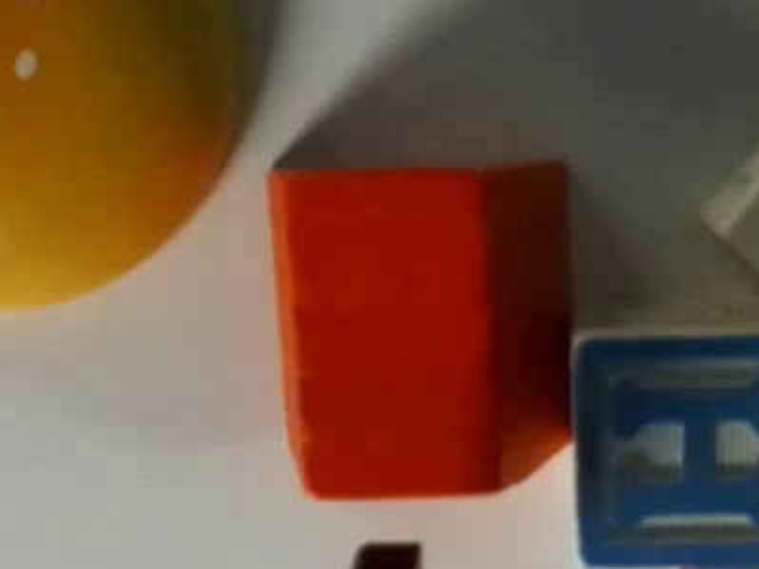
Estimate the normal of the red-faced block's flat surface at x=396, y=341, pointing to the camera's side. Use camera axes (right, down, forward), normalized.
(-0.12, 0.13, -0.98)
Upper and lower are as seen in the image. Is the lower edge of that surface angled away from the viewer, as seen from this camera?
yep
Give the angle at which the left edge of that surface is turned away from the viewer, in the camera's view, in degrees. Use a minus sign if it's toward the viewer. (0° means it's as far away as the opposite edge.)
6
